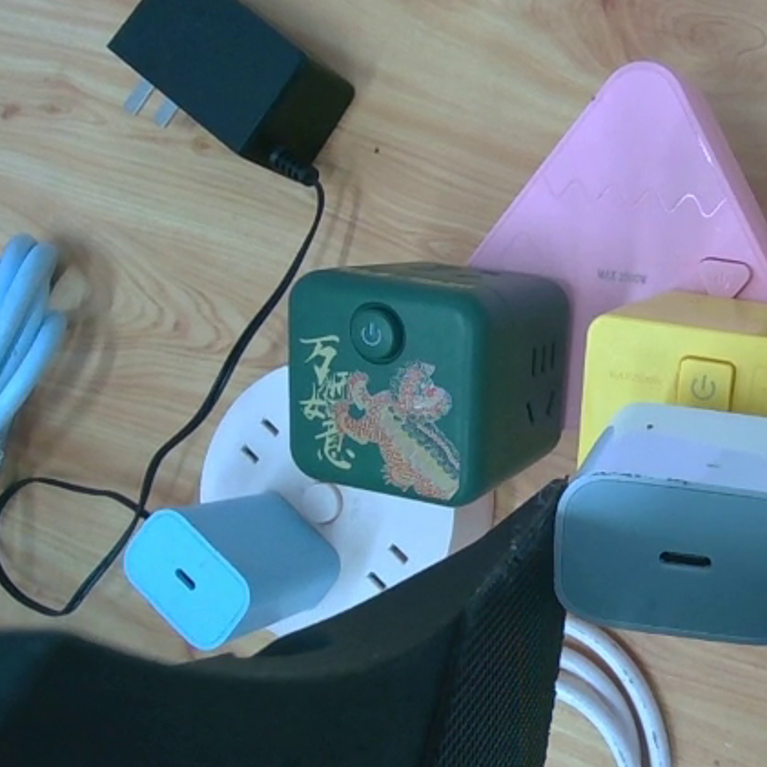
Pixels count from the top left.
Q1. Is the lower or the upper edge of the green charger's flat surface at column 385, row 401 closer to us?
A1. the upper edge

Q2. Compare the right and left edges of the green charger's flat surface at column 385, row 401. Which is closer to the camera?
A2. the right edge

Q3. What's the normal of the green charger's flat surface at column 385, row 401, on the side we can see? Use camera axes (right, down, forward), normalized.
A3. x=-0.58, y=0.17, z=-0.79

